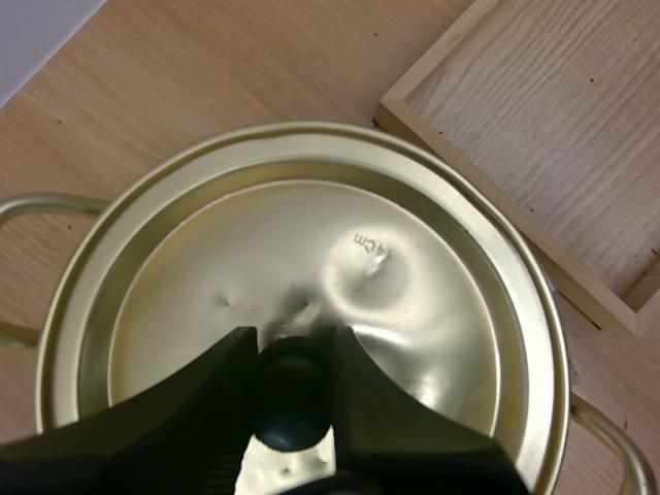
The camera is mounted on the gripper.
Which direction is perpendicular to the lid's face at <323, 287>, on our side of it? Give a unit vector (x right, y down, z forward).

(-0.06, 0.00, -1.00)

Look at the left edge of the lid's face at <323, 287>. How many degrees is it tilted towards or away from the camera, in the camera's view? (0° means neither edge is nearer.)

Away by 4°.

